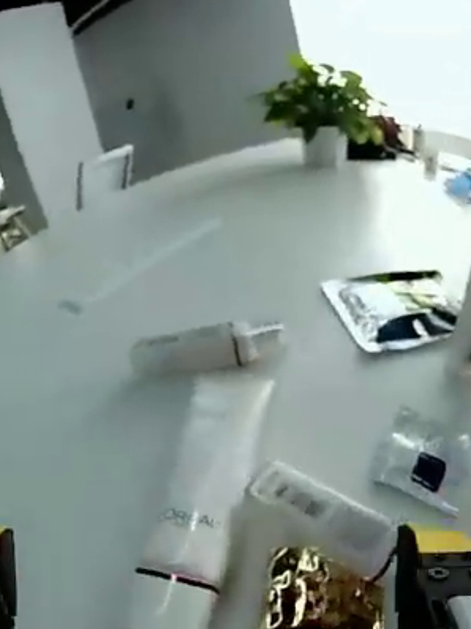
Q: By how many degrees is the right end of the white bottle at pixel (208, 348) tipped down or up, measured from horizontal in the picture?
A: Up by 10 deg
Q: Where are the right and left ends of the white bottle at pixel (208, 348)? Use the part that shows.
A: (285, 336) and (131, 362)
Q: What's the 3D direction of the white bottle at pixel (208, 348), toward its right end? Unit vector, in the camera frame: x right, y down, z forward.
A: [0.99, -0.17, 0.04]
